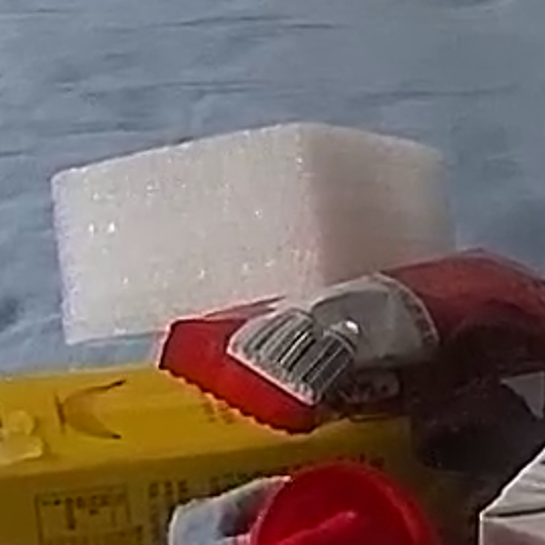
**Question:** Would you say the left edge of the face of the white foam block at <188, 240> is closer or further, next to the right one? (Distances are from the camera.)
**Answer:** further

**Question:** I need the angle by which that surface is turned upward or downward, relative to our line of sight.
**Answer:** 0°

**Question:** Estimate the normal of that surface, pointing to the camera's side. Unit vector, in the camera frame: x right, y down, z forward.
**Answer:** (-0.53, 0.02, -0.85)

